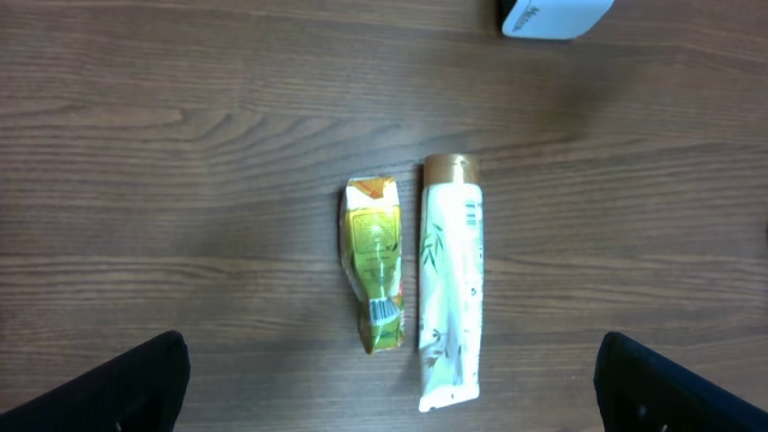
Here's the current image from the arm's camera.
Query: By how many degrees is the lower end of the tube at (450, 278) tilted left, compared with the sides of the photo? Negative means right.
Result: 0
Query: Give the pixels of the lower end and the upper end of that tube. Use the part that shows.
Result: (450, 413) and (449, 155)
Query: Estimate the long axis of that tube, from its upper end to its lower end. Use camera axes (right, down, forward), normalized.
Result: x=0.00, y=1.00, z=-0.05
